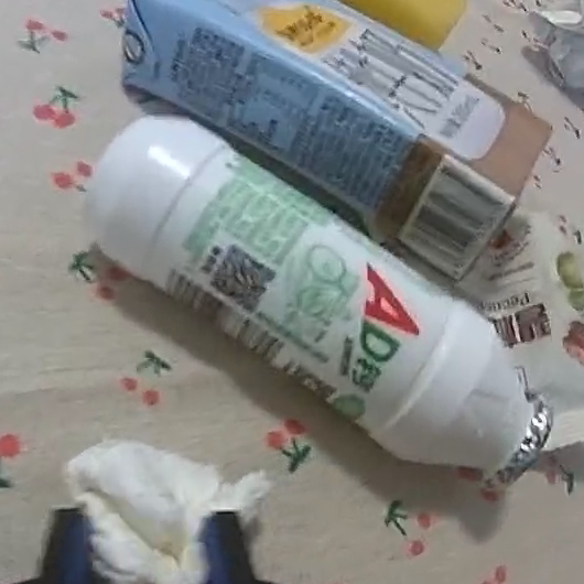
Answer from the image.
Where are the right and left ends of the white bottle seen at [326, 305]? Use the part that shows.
[538, 468] and [102, 154]
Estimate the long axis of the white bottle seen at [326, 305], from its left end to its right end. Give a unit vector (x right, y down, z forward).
x=0.82, y=0.57, z=-0.01
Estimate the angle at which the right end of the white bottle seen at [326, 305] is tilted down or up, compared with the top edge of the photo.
down by 36 degrees
